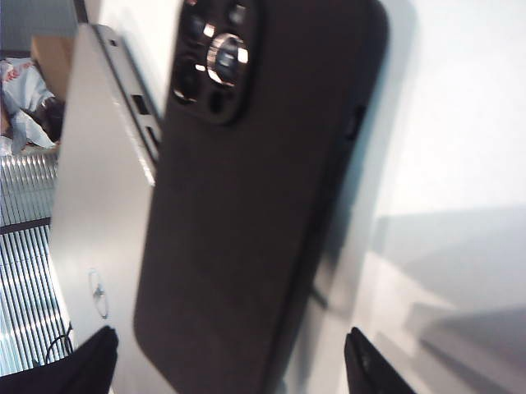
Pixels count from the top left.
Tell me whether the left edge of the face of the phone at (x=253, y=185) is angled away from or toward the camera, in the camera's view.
away

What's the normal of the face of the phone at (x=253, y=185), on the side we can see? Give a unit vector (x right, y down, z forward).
[-0.65, 0.12, -0.75]

